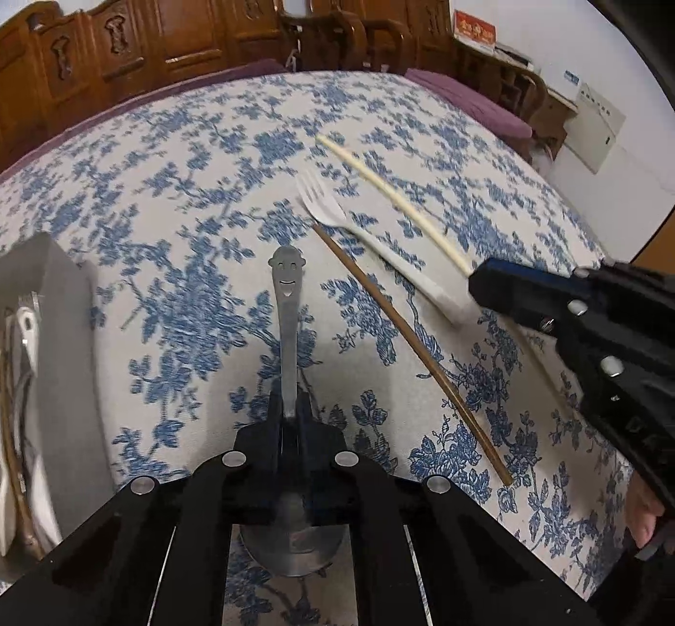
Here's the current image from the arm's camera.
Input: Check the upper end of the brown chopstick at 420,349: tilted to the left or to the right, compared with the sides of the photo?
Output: left
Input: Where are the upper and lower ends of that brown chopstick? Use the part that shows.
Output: 312,224 and 509,485
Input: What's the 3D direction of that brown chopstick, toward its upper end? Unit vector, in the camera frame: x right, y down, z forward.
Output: [-0.58, -0.75, 0.32]
